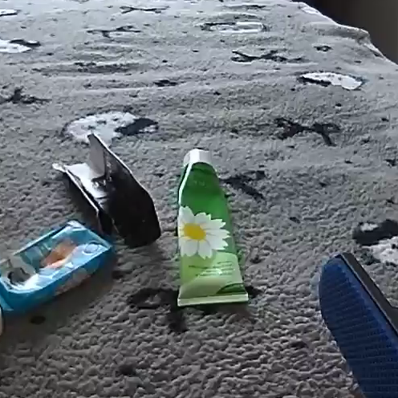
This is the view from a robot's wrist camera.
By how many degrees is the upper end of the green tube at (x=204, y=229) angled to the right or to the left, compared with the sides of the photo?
7° to the left

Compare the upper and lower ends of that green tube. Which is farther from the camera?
The upper end

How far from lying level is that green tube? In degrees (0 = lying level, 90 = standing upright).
2°

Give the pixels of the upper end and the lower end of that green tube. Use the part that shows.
(x=192, y=149) and (x=213, y=309)

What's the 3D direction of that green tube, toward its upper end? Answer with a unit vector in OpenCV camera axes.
x=-0.09, y=-0.63, z=0.77

